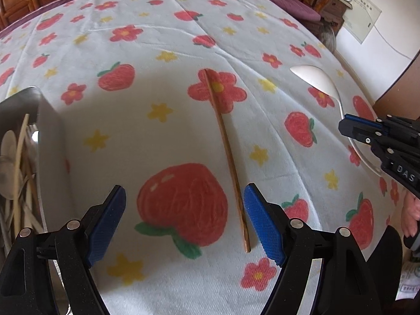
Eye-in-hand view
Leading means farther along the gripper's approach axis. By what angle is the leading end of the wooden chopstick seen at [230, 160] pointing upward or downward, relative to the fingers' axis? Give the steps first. Ends: upper [204, 69]; lower [249, 252]
Axis, lower to upper (right, down, forward): [-0.20, -0.93, 0.30]
Fingers: [-0.14, -0.36, 0.92]
Result: Up by 50 degrees.
